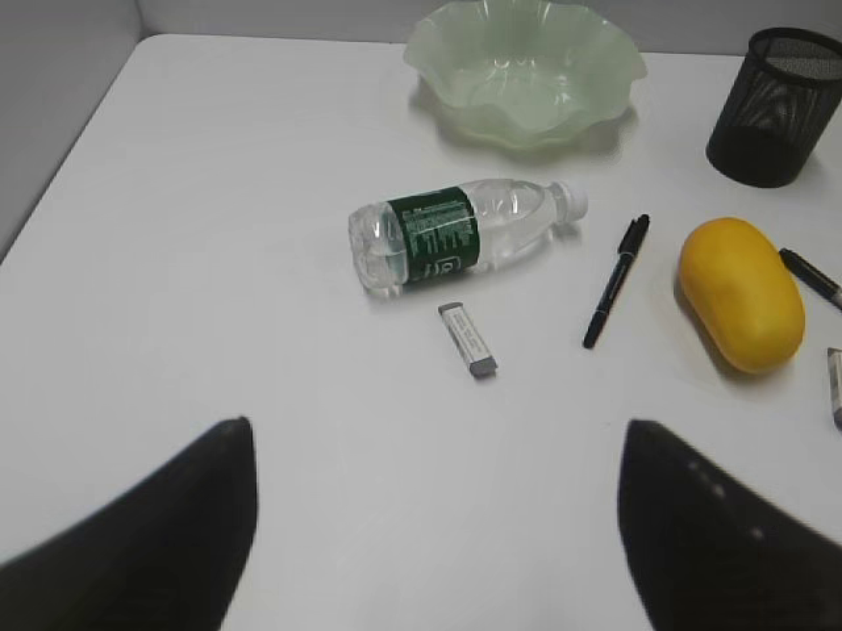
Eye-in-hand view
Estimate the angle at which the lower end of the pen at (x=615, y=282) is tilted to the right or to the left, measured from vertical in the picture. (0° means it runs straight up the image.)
23° to the left
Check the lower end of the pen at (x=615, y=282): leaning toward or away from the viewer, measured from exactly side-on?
Toward the viewer
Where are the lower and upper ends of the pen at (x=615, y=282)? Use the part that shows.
(x=587, y=348) and (x=644, y=214)
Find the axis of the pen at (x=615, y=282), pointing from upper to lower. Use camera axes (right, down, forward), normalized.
[-0.45, 0.69, -0.56]
